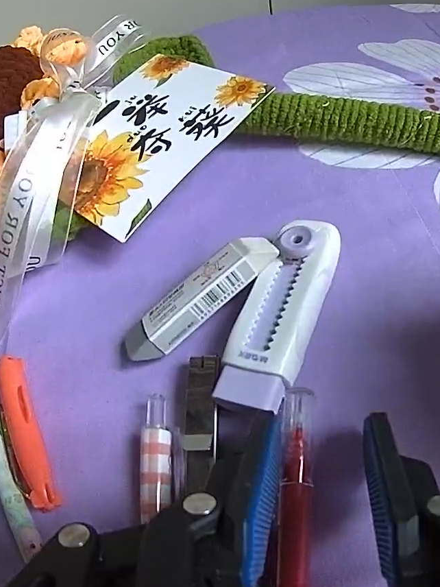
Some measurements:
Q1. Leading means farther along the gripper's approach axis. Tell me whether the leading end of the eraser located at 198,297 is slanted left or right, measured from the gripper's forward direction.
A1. Right.

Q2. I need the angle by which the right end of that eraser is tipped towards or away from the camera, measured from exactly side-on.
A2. Towards by 5 degrees.

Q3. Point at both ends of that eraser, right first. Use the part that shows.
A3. 269,238 and 129,358

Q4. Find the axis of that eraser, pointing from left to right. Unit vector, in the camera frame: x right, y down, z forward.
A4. (0.77, -0.64, -0.04)

